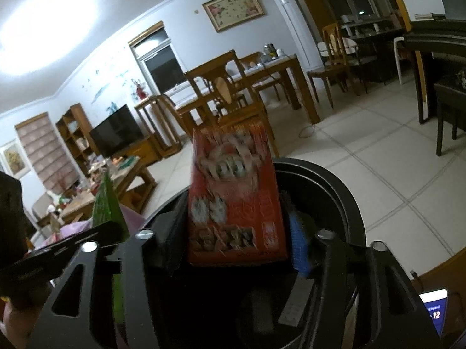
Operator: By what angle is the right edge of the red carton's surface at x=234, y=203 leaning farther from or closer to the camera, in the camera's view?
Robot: closer by 3 deg
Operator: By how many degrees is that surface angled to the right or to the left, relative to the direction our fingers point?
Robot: left by 4 deg
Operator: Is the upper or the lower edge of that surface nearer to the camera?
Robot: lower
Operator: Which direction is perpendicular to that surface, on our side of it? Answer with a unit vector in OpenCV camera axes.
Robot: x=-0.05, y=-0.39, z=-0.92
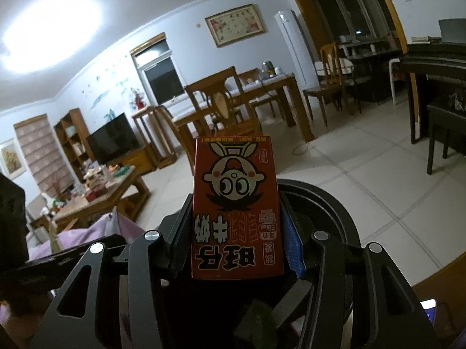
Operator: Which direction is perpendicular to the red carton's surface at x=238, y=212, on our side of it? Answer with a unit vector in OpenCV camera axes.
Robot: x=0.03, y=-0.30, z=-0.95
